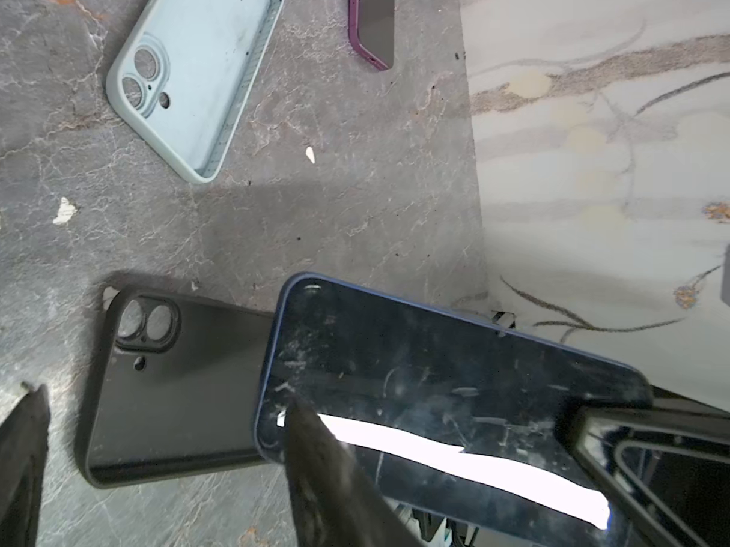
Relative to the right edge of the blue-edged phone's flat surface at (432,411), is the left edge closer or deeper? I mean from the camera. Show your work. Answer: Normal (right, down, forward): [0.43, 0.16, -0.89]
Result: Closer
